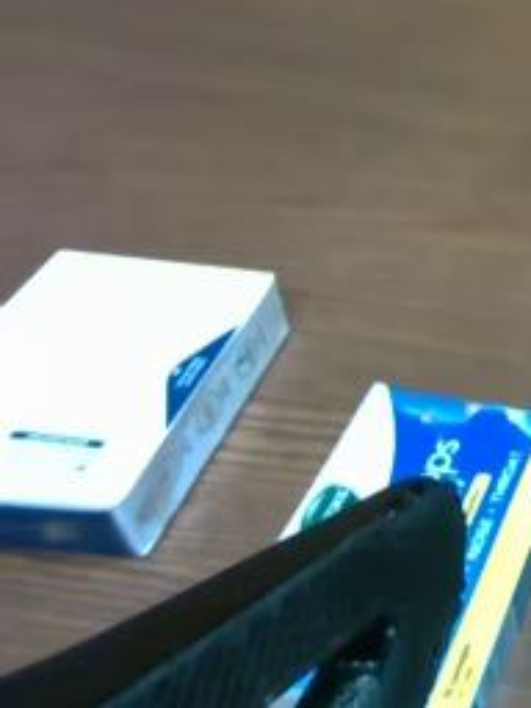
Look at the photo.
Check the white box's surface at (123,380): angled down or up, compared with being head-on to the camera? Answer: up
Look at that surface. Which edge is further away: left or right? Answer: left
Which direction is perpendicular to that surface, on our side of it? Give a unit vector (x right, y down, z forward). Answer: (-0.20, -0.64, -0.74)
